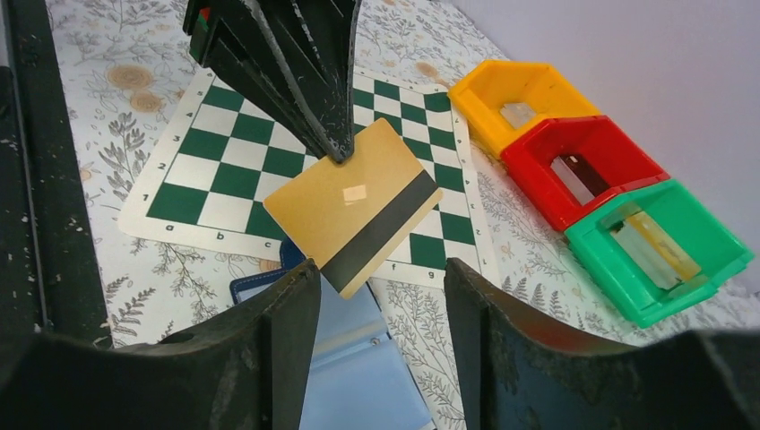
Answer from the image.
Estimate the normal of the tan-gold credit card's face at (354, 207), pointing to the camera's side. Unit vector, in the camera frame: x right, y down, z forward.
[0.53, -0.20, -0.82]

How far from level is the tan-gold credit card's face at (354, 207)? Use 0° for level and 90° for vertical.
27°

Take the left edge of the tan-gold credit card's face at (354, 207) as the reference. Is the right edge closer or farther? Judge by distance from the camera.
Farther

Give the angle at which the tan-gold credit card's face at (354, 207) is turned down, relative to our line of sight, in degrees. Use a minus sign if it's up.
-15

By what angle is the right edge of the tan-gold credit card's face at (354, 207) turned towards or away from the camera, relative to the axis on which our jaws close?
33° away from the camera

